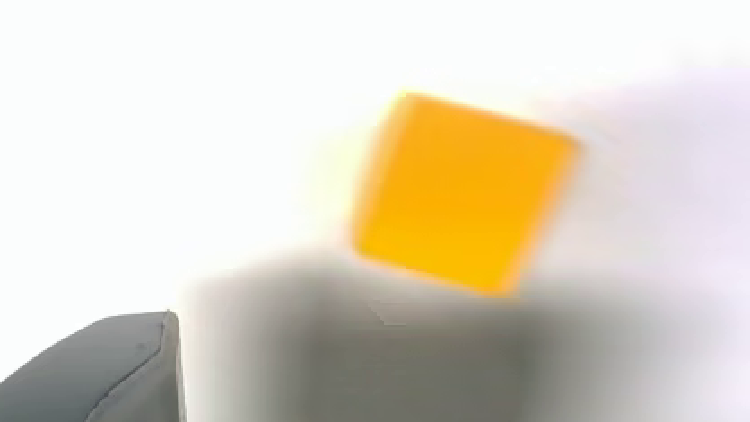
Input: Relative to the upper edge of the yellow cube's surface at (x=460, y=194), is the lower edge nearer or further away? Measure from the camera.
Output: further away
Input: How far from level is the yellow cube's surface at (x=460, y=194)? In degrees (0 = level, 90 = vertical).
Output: 2 deg
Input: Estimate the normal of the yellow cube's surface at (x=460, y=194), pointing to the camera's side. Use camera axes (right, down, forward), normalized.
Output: (0.03, 0.17, -0.99)
